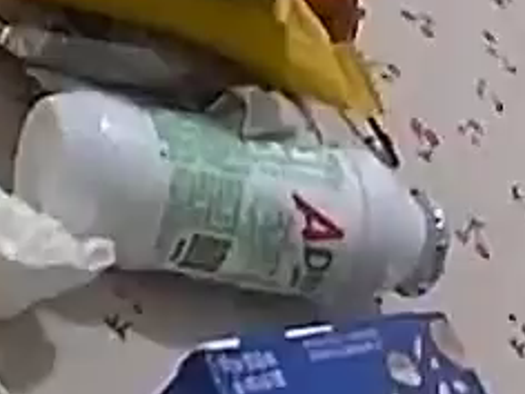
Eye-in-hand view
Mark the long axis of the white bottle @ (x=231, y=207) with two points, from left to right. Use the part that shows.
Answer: (x=17, y=151) and (x=441, y=269)
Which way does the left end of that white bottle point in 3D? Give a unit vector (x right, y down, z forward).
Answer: [-0.84, -0.21, -0.50]
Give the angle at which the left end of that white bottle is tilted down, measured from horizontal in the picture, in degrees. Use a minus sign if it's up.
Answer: -16
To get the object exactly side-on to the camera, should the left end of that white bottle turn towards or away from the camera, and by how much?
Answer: turn it away from the camera by 29°
